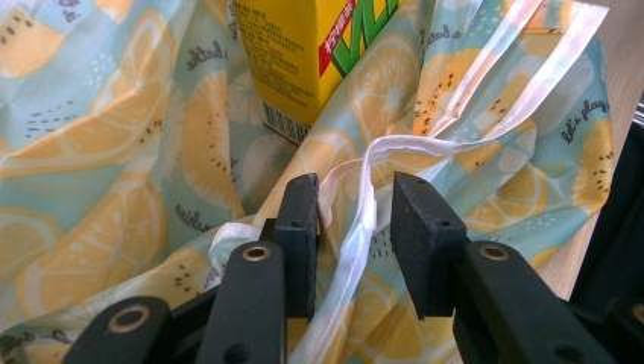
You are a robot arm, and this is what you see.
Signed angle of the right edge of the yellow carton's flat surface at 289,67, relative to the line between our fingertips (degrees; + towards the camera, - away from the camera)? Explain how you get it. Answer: Normal (right, down, forward): [-0.59, 0.69, -0.42]
Line between the fingertips: [1.00, 0.00, 0.00]
Result: 36
